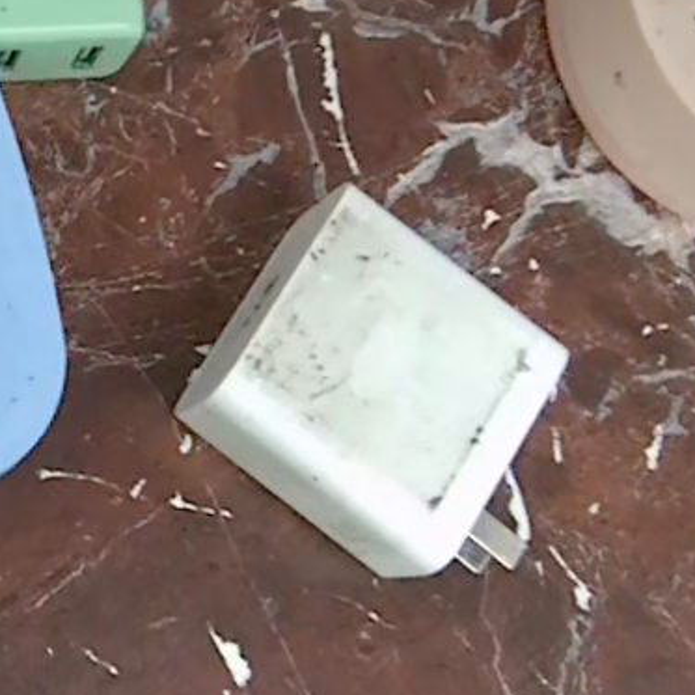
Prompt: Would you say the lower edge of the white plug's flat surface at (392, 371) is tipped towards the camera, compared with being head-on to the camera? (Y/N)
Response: Y

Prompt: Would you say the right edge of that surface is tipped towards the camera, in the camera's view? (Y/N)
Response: N

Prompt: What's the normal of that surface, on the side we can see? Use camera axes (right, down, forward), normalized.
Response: x=0.41, y=-0.19, z=-0.89

